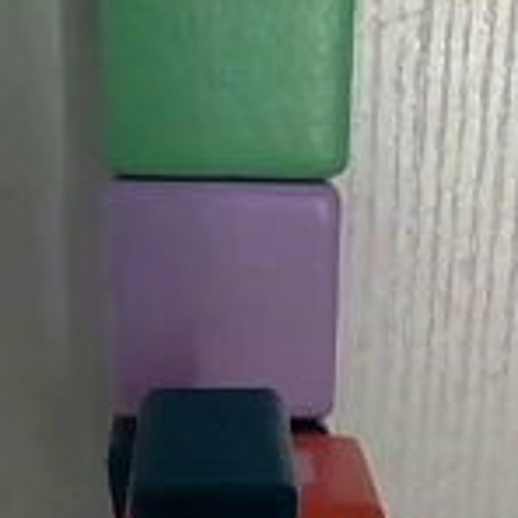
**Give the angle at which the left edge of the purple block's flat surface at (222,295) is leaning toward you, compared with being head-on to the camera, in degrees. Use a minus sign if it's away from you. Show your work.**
Normal (right, down, forward): (0.04, 0.17, -0.99)
Result: 1

